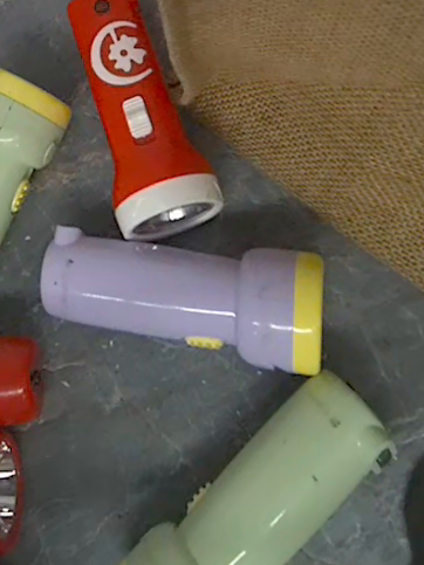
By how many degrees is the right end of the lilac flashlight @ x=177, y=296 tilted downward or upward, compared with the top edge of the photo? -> Downward by 11°
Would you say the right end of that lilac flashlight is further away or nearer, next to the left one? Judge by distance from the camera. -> Nearer
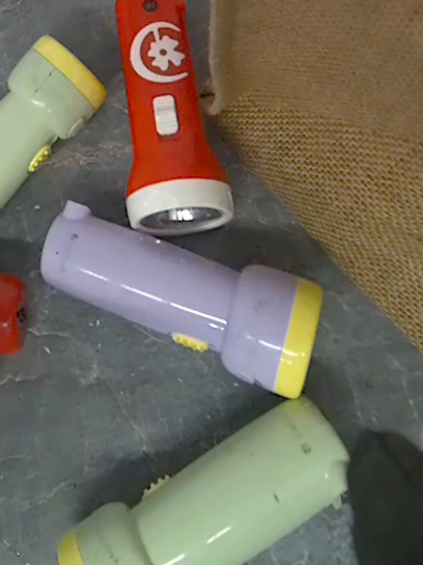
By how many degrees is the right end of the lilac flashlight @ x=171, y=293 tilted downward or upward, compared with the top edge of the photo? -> Downward by 25°
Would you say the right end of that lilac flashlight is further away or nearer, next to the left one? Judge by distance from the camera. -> Nearer
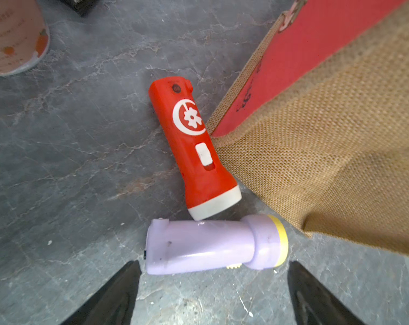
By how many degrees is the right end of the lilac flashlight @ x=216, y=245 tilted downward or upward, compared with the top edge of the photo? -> Upward by 4°
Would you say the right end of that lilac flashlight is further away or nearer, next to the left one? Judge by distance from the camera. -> Further away
